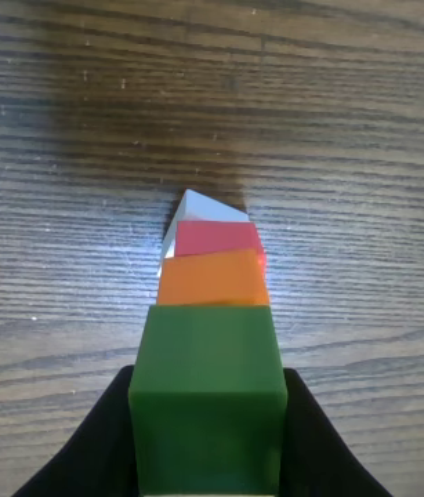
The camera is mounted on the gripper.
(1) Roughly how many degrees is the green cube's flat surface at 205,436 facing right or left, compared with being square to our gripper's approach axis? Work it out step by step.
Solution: Normal (right, down, forward): x=-0.03, y=0.30, z=-0.95
Fingers: x=0.02, y=-0.46, z=0.89
Result: left by 1 degree
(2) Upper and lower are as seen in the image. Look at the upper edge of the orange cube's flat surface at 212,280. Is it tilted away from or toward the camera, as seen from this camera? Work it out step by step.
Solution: Normal (right, down, forward): x=-0.05, y=-0.90, z=-0.44
Result: away
